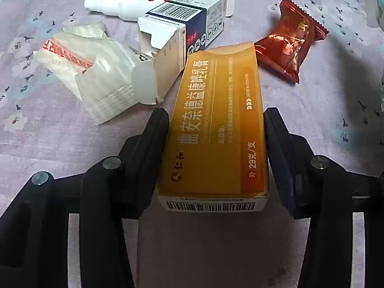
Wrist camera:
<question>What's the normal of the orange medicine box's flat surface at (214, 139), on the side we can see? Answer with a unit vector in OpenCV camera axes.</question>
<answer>x=-0.19, y=-0.60, z=-0.78</answer>
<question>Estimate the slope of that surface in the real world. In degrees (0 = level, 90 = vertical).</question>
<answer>17°</answer>
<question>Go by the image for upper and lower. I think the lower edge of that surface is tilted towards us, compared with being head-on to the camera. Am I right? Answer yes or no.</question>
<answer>yes</answer>
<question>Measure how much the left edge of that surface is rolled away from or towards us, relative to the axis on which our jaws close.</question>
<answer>8° away from us</answer>
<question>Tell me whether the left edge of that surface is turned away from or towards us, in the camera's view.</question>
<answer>away from us</answer>
